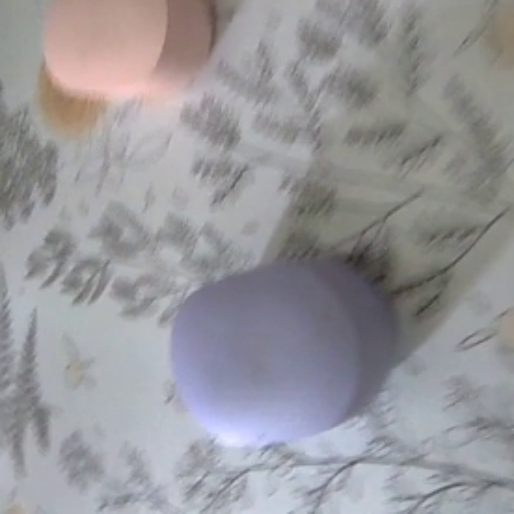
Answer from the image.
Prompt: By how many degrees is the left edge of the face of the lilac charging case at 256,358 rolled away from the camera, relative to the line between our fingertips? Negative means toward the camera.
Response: 37

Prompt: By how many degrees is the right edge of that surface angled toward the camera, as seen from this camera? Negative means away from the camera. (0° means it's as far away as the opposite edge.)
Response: 37

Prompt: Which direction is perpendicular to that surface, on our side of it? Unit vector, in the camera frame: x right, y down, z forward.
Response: (-0.60, -0.02, -0.80)

